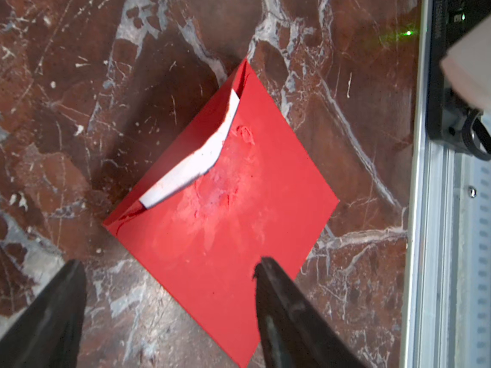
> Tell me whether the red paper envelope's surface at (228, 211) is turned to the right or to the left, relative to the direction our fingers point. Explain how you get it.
Normal (right, down, forward): [0.64, 0.15, -0.75]
Fingers: [-0.21, -0.64, 0.74]
Result: to the right
